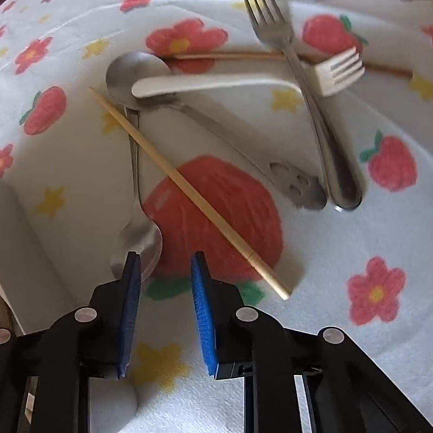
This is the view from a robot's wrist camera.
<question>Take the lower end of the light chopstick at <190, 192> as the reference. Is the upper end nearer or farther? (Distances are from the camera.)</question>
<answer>Farther.</answer>
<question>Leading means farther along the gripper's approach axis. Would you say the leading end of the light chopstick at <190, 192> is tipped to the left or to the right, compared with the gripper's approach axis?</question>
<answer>To the left.</answer>
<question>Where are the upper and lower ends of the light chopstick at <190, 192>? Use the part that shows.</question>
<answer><90, 88> and <288, 297></answer>
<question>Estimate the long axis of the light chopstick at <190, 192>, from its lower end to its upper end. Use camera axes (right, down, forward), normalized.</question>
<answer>x=-0.66, y=-0.69, z=0.29</answer>
